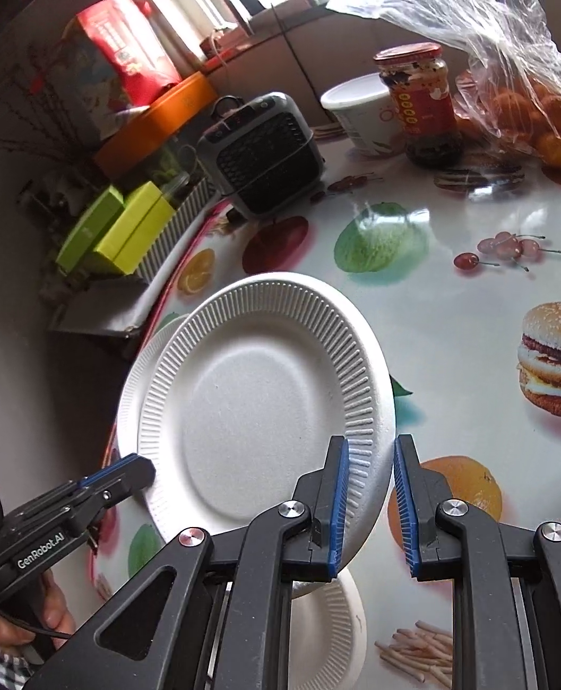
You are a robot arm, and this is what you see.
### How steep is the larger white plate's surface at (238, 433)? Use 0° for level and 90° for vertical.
7°

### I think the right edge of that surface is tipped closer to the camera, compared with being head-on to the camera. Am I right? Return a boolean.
true

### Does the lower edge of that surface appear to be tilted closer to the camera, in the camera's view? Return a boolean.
true

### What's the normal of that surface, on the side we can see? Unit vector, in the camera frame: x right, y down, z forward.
(-0.54, -0.35, -0.76)

